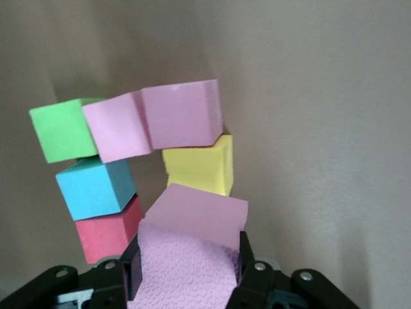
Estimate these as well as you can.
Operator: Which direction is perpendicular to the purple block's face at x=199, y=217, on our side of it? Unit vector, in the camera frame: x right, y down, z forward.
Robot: [0.23, -0.93, -0.30]
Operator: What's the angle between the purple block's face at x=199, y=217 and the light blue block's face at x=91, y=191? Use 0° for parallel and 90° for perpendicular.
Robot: 88°.
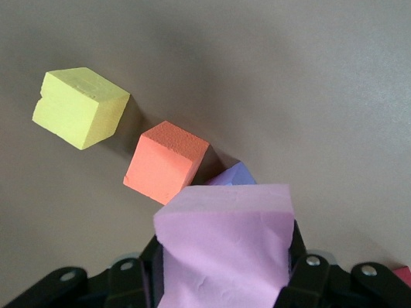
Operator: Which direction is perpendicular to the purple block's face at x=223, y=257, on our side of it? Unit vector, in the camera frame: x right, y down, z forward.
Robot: [-0.18, 0.18, -0.97]
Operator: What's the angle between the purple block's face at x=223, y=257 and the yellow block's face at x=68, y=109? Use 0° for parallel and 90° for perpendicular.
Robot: 11°.
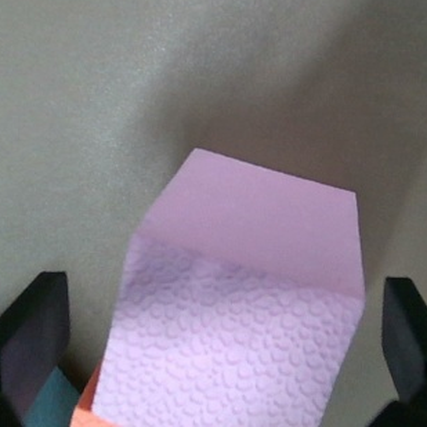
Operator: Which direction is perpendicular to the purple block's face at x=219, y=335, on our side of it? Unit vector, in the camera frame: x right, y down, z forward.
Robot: [-0.18, 0.42, -0.89]
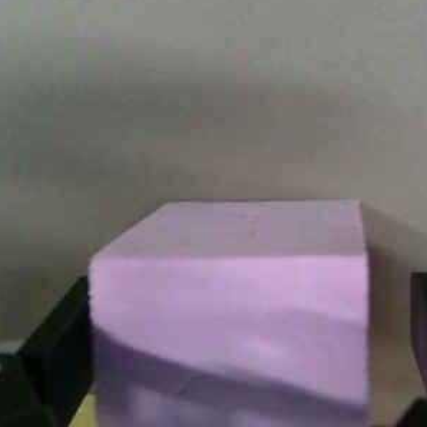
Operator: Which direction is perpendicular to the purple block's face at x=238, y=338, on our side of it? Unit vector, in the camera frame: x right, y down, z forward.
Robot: [-0.24, 0.19, -0.95]
